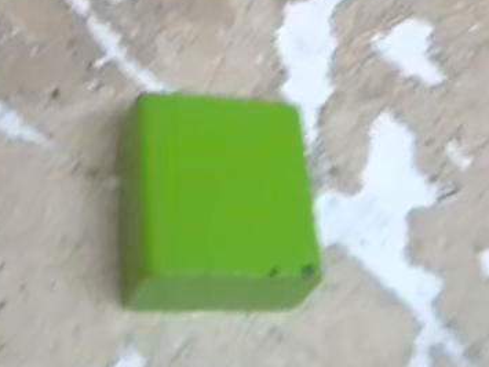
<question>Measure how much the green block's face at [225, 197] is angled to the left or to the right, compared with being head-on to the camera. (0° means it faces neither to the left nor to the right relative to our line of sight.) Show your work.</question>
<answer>Normal (right, down, forward): x=0.31, y=-0.43, z=-0.85
Result: 19 deg right</answer>
